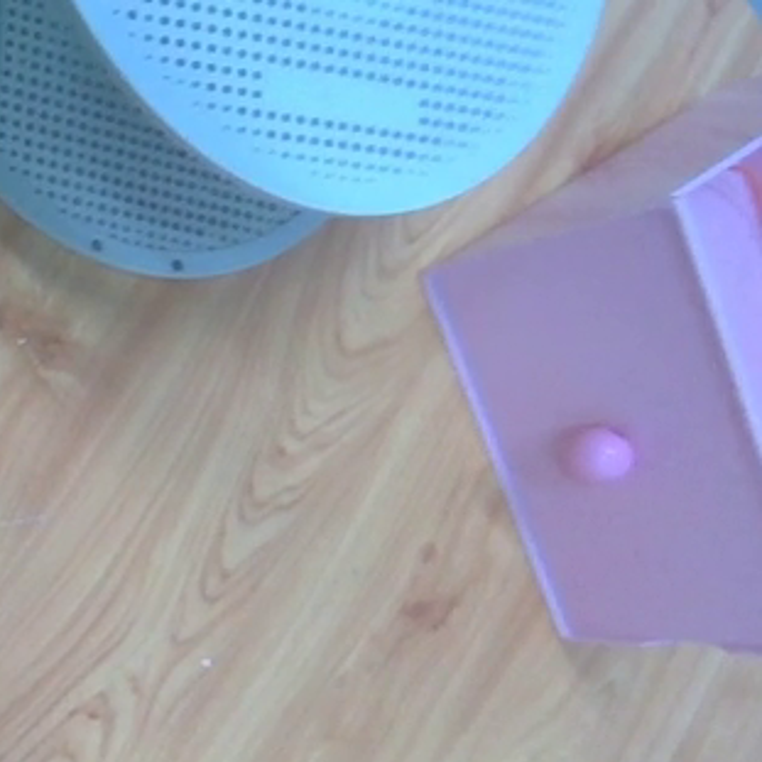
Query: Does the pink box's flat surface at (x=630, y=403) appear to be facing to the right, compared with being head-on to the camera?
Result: no
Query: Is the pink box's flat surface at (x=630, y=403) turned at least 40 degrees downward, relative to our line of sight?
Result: no
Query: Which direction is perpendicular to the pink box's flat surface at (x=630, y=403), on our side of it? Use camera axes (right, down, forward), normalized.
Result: (-0.57, 0.40, -0.72)
